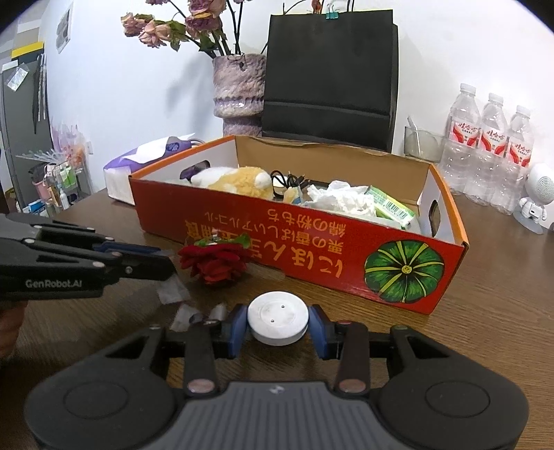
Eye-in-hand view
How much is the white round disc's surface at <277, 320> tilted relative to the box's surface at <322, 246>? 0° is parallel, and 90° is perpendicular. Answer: 90°.
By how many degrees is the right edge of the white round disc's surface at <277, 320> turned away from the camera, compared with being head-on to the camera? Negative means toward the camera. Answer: -3
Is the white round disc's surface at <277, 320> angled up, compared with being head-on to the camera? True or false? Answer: True.
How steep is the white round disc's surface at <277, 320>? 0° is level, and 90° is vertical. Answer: 3°.
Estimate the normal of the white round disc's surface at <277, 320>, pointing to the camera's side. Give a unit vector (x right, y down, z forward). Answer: x=-0.04, y=-0.86, z=-0.52
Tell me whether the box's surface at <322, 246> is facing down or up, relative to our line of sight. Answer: Down.
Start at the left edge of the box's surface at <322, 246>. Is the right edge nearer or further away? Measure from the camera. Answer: Nearer.
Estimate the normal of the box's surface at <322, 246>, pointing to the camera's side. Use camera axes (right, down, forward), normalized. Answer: x=-0.42, y=0.49, z=-0.77
